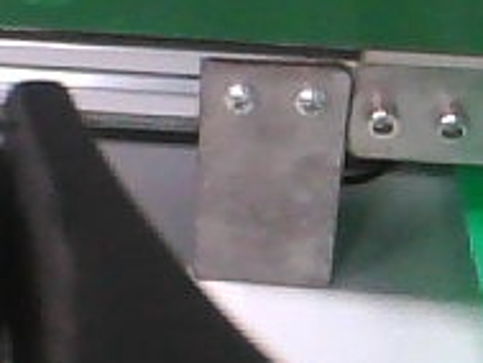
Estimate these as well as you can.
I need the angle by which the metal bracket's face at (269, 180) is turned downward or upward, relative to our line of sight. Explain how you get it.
Normal (right, down, forward): [-0.03, 0.69, -0.72]
Result: Down by 43 deg
